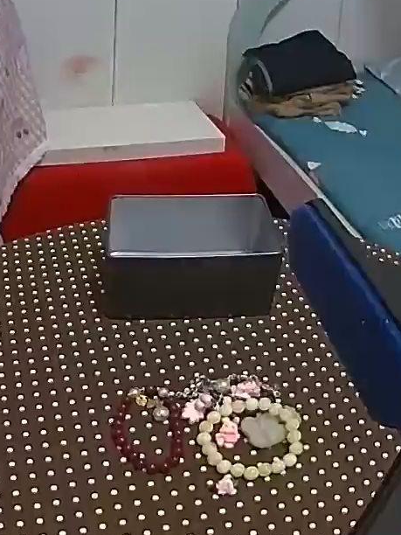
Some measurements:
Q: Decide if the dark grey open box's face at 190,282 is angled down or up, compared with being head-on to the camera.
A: down
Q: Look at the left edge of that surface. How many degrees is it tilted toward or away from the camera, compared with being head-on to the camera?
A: toward by 7°
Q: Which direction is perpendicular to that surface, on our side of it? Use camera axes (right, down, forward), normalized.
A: x=0.11, y=0.62, z=-0.78
